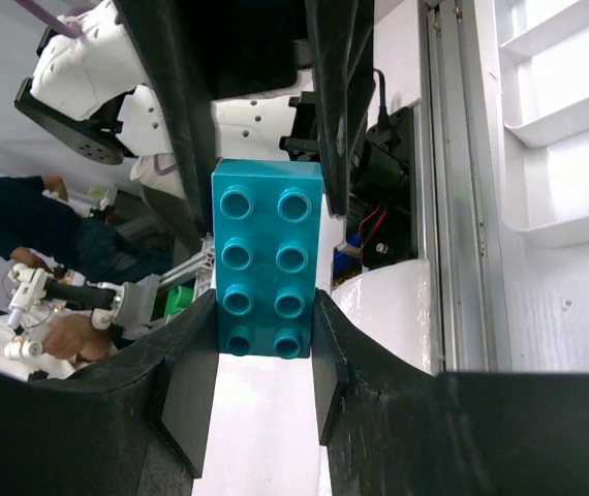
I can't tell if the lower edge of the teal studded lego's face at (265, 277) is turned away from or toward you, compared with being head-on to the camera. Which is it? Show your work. Normal (right, down, forward): x=0.00, y=0.39, z=-0.92
Result: away
